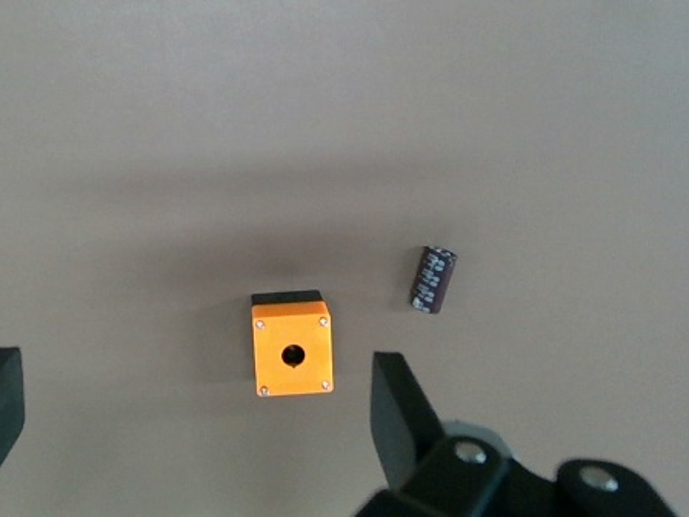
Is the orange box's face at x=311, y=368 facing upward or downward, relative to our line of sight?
down
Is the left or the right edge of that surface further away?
right
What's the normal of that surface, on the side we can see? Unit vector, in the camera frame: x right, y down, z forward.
[0.18, 0.29, -0.94]
